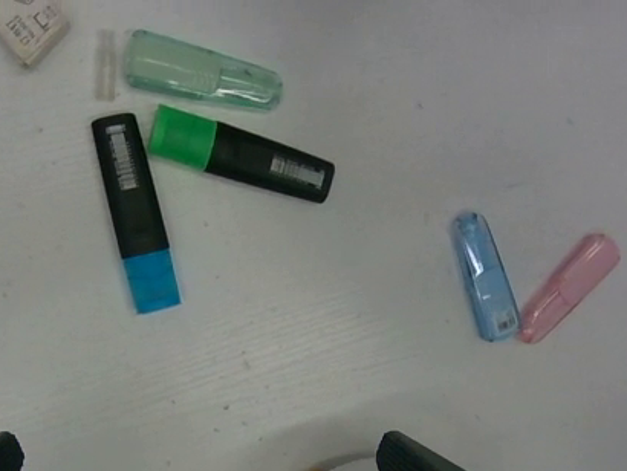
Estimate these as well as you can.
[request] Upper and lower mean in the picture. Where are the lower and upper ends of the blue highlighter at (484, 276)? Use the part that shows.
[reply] (503, 341) and (464, 211)
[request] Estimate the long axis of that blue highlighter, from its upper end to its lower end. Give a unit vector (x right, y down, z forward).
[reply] x=0.36, y=0.93, z=0.10
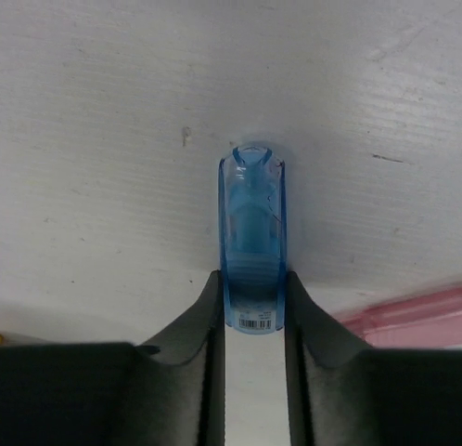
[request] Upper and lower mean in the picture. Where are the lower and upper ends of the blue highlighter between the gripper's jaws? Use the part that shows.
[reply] (254, 334) and (251, 145)
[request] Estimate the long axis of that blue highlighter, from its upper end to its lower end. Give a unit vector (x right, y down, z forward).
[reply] x=0.04, y=0.90, z=0.44
